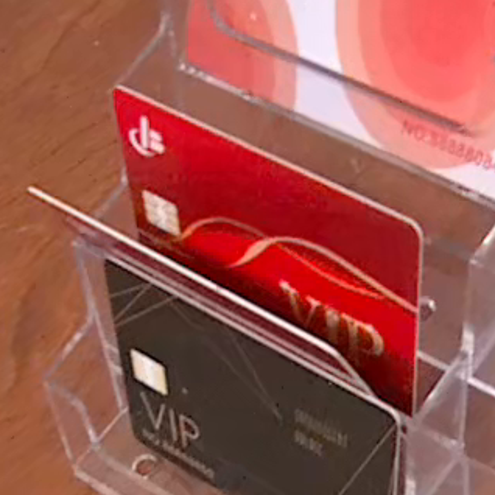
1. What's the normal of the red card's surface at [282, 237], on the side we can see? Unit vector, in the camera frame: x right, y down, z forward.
(-0.64, 0.41, -0.65)
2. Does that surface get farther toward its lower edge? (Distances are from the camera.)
yes
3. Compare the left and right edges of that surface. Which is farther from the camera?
the left edge
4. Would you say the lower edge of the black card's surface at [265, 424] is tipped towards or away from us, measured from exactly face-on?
away from us
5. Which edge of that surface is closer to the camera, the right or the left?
the right edge
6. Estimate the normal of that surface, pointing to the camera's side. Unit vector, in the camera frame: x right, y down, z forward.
(-0.66, 0.40, -0.63)
